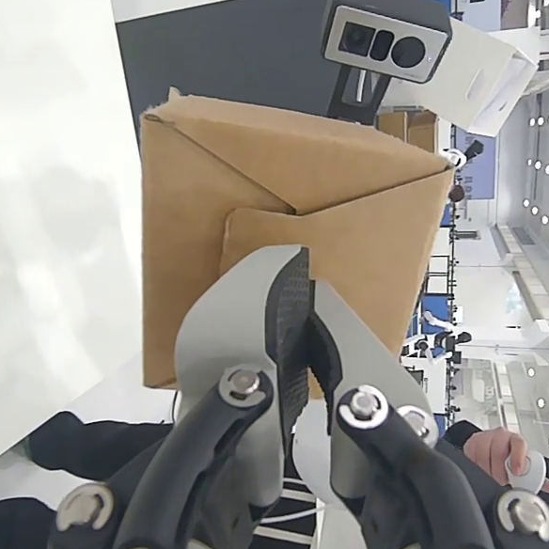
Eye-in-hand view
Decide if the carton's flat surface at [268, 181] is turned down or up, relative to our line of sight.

down

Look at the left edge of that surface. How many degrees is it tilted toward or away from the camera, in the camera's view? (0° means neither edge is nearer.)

toward by 1 degree

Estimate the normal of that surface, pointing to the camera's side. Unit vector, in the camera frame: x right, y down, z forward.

[0.04, 0.36, -0.93]

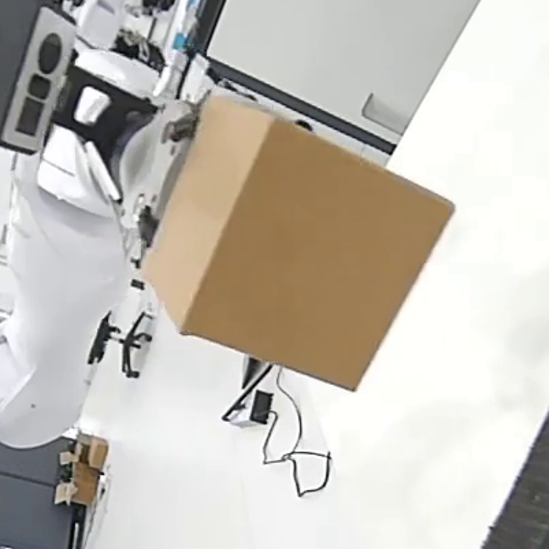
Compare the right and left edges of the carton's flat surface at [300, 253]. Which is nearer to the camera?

left

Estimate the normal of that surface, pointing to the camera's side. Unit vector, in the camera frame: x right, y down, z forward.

[0.24, 0.28, -0.93]

